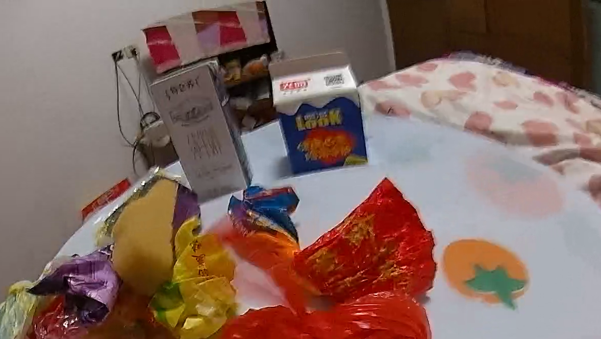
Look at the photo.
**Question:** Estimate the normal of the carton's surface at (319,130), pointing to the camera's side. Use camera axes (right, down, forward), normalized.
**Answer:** [0.02, 0.39, -0.92]

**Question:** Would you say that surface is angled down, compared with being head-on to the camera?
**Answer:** Yes

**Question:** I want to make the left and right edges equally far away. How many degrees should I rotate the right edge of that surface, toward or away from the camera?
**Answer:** Turn it toward the camera by 4 degrees

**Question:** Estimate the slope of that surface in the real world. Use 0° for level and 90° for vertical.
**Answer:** 89 degrees

